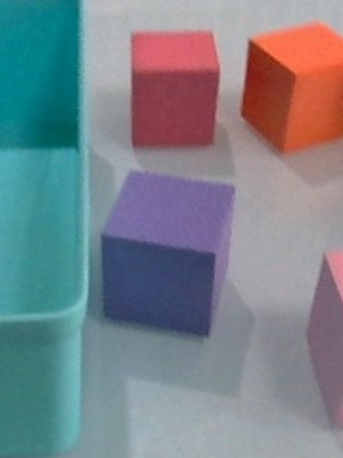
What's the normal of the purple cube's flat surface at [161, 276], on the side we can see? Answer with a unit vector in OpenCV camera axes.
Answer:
[-0.20, 0.64, -0.74]
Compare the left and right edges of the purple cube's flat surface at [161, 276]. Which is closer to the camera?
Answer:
Right
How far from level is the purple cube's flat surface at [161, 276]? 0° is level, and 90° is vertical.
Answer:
87°
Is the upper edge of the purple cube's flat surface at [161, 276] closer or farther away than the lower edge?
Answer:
Closer
